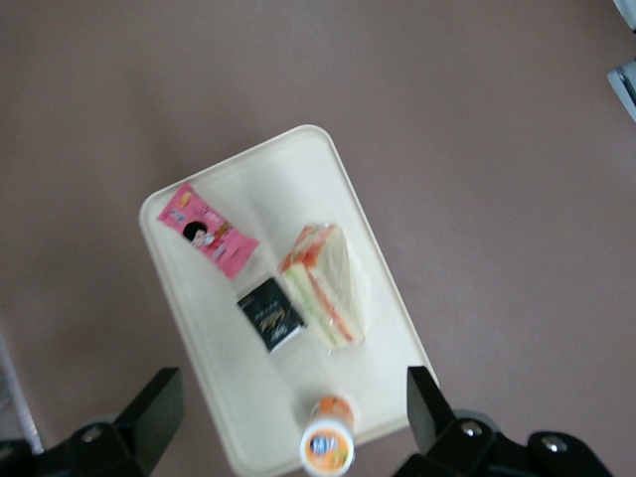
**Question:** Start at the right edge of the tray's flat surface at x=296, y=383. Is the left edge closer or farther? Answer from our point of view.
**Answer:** farther

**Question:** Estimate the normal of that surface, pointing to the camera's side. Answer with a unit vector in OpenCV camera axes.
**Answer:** [-0.11, -0.07, -0.99]

